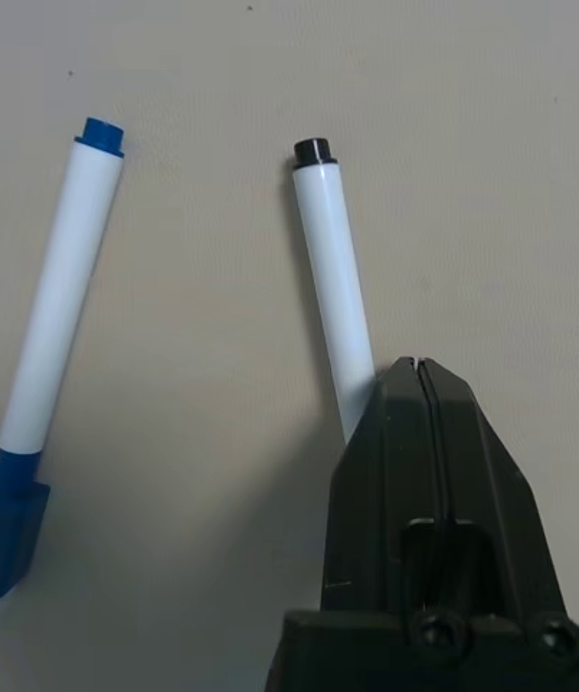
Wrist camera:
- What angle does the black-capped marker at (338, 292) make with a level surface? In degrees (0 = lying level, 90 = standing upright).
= 1 degree
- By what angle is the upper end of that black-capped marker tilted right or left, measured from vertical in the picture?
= 10 degrees left
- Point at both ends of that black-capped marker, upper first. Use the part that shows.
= (310, 139) and (364, 438)
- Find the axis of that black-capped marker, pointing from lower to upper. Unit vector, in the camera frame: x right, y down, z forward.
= [-0.19, -0.97, -0.13]
